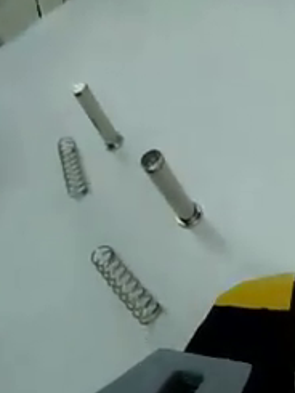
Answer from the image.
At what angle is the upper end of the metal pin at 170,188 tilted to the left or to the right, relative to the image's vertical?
34° to the left.
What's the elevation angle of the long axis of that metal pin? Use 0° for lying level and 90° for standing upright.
89°.
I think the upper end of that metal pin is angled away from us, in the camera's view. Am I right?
No.
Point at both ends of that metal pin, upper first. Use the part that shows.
146,152 and 195,224
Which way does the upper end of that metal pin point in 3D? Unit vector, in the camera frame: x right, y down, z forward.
(-0.41, -0.50, -0.76)
